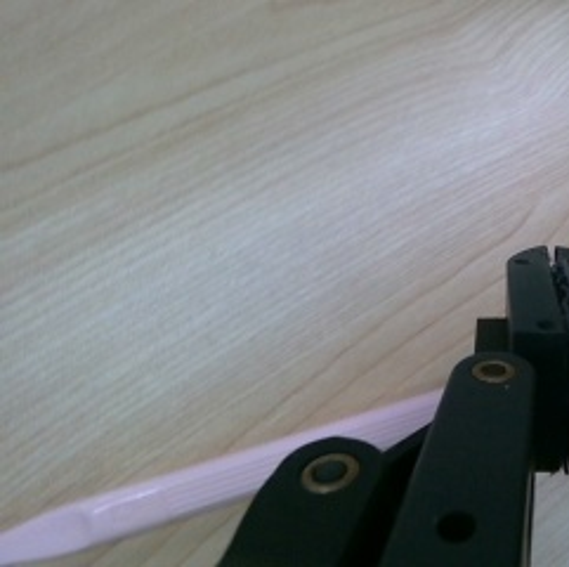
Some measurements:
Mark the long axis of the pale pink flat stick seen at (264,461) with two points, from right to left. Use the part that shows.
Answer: (443,396) and (0,558)
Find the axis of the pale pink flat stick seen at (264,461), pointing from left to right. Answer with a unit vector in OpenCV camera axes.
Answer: [0.94, -0.30, -0.16]
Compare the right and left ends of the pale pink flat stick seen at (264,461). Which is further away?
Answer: left
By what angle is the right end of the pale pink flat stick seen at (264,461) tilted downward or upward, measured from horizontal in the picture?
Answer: up by 20°
